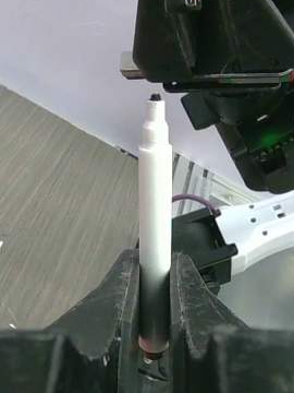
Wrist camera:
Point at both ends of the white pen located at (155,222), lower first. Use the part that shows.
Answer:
(154,352) and (157,94)
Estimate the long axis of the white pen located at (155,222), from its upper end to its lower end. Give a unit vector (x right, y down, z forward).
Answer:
(-0.01, 0.97, 0.26)
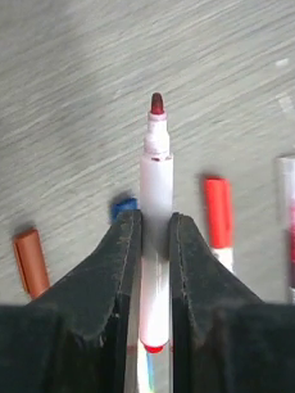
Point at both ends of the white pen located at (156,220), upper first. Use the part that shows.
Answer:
(158,94) and (154,352)
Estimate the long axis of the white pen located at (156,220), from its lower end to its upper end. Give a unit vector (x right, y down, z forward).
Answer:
(0.01, -0.86, -0.51)
